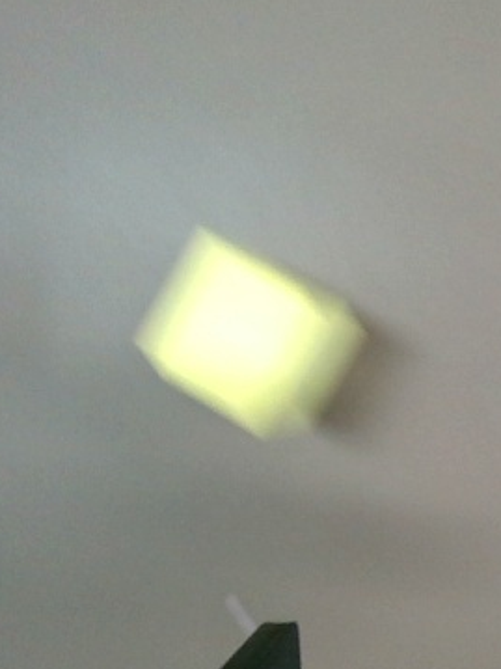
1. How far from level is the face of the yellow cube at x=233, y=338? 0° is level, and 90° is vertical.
1°
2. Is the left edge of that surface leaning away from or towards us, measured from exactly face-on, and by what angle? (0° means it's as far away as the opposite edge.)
Away by 26°
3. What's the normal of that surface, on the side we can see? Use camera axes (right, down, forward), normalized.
(-0.42, -0.06, -0.91)
